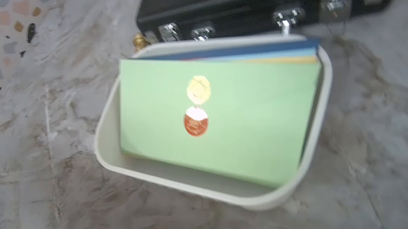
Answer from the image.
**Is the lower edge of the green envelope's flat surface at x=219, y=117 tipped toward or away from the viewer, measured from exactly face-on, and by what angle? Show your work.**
Normal (right, down, forward): [-0.40, 0.07, -0.91]
Result: Away from the viewer by 5°

